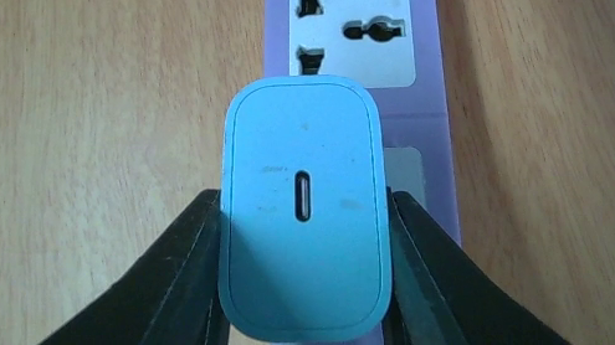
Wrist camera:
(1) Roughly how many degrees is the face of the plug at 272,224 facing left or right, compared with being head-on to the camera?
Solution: 6 deg left
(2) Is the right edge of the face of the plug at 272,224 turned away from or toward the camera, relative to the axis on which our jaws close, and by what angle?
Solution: 3 deg toward the camera
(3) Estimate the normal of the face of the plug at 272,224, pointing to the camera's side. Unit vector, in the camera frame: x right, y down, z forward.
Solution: x=-0.04, y=-0.06, z=-1.00
